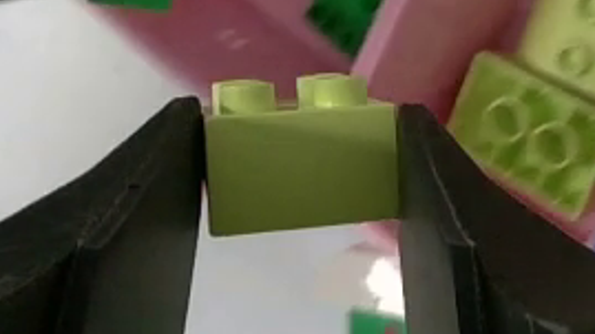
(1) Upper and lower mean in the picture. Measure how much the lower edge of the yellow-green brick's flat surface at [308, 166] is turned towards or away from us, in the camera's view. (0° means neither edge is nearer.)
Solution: Away by 6°
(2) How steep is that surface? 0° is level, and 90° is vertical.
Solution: 44°
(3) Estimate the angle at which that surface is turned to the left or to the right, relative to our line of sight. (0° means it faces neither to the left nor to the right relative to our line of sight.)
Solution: Right by 6°
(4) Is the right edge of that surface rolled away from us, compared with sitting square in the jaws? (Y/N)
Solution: Y
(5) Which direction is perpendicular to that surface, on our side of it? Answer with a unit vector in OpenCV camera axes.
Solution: x=0.10, y=0.11, z=-0.99
